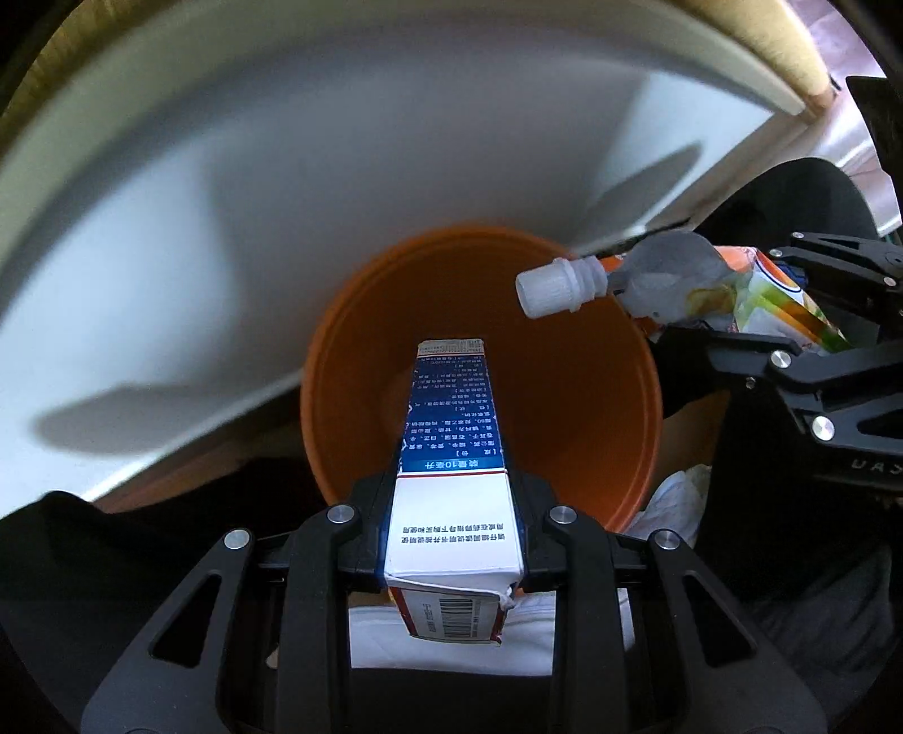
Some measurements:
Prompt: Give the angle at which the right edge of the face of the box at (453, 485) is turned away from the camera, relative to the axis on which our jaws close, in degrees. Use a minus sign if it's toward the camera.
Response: -4

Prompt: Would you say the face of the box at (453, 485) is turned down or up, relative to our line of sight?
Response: Up.

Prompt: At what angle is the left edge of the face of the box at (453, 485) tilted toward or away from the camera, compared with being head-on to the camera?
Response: 4 degrees away from the camera.

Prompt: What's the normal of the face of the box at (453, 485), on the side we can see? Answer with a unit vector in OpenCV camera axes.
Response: x=-0.06, y=-0.88, z=-0.47

